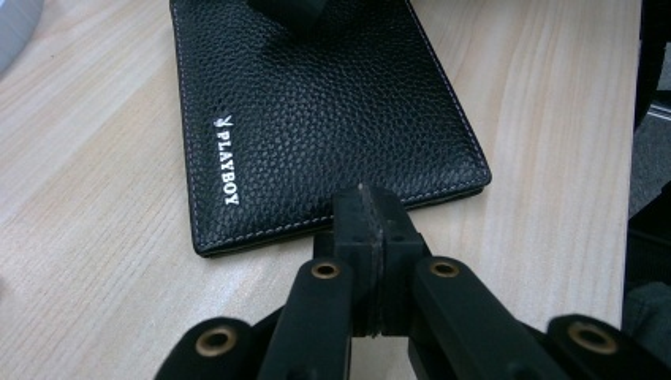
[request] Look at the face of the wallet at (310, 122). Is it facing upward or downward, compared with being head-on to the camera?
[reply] Up
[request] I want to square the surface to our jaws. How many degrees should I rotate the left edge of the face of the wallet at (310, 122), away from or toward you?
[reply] Turn it away from me by 1°
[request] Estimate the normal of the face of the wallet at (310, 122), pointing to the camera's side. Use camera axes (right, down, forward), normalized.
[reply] [0.02, -0.44, -0.90]
